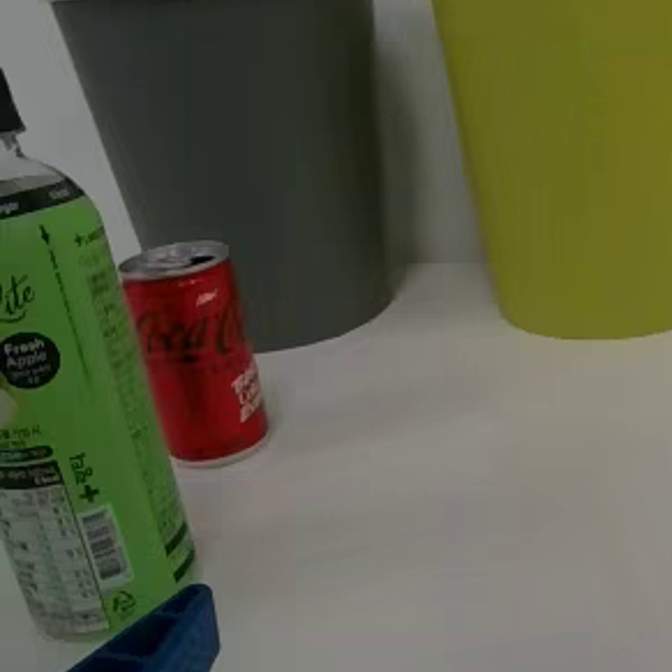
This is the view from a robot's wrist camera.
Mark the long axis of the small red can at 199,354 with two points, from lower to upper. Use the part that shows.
227,461 and 170,245
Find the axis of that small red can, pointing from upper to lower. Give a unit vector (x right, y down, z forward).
[0.18, 0.92, 0.35]
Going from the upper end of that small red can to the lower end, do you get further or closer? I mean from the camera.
Further.
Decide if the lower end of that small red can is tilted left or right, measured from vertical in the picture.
Right.
